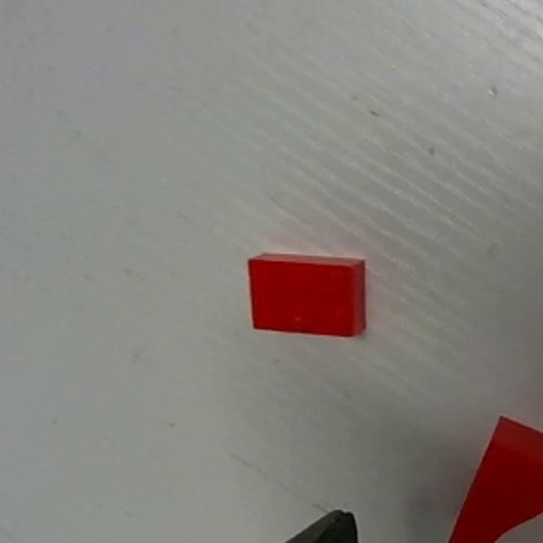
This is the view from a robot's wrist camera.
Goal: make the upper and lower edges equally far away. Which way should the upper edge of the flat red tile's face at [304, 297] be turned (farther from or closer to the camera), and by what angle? turn it farther from the camera by 13 degrees
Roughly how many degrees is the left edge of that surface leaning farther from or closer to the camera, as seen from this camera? farther by 21 degrees
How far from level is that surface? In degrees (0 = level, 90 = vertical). 2 degrees
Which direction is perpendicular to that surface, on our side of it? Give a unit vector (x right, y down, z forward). (-0.39, 0.19, -0.90)
